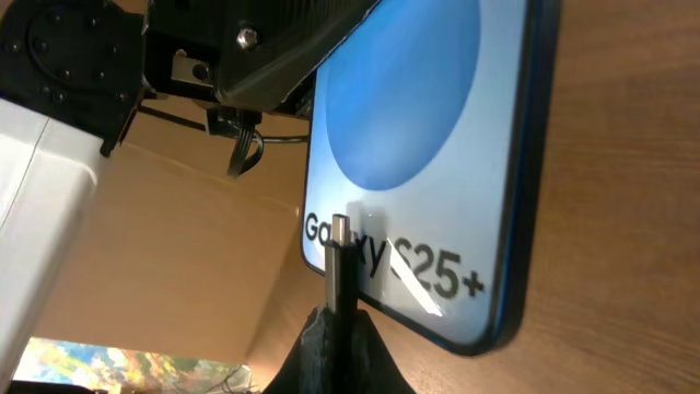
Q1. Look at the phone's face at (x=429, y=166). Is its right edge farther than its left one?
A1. no

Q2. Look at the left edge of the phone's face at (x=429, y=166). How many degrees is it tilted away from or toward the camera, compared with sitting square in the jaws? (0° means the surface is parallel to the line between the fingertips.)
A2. 55° away

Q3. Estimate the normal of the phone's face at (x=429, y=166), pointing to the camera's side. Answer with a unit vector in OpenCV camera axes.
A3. [-0.82, -0.07, -0.57]

